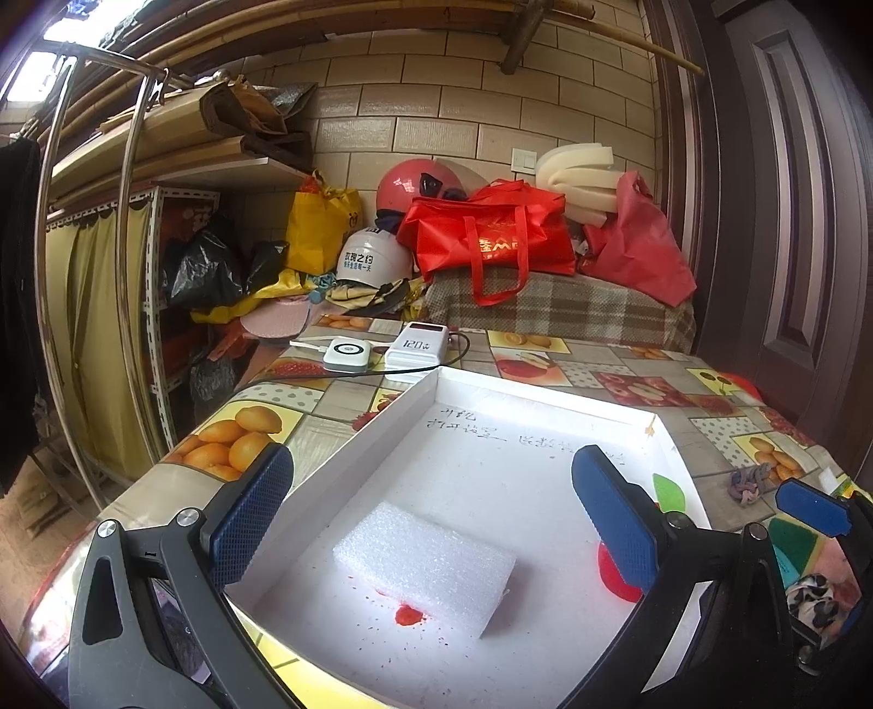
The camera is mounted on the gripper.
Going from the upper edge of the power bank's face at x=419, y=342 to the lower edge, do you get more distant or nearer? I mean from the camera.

nearer

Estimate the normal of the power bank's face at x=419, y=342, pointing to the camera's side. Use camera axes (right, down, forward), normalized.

[0.08, -0.93, -0.35]

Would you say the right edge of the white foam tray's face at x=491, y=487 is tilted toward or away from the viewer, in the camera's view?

away

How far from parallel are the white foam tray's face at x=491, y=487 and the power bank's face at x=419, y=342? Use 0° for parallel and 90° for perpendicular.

1 degree

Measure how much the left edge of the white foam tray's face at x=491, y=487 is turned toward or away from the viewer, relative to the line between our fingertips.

5 degrees toward

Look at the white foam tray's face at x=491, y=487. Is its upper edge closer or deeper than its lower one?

deeper

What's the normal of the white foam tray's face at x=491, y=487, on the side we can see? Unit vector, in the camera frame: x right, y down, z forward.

[0.10, -0.94, -0.34]

